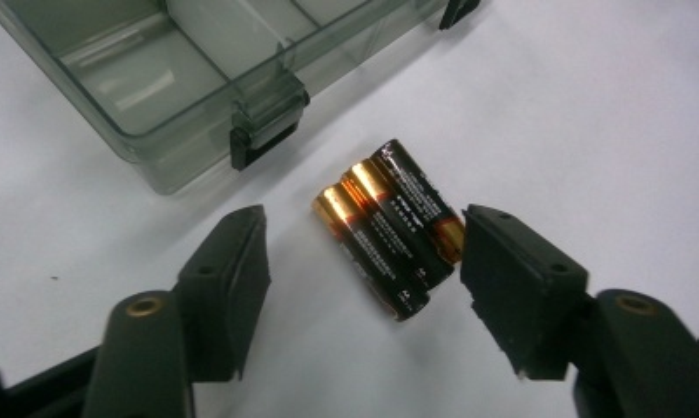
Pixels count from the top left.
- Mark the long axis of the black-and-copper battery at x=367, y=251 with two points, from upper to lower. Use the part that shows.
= x=323, y=190 and x=413, y=315
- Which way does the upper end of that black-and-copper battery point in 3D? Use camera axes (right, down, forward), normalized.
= x=-0.58, y=-0.81, z=0.11
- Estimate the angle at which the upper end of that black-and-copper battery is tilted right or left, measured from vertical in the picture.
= 36° left.
